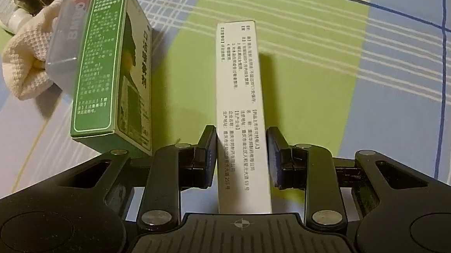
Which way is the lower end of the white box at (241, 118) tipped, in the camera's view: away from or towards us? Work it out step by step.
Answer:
Ends: lower (248, 214); upper (234, 21)
Axis, upper to lower (right, down, forward): (0.04, 0.92, -0.39)
Result: Towards
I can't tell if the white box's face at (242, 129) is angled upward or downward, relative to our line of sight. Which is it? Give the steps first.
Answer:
Normal (right, down, forward): (-0.14, -0.38, -0.91)
Result: Up
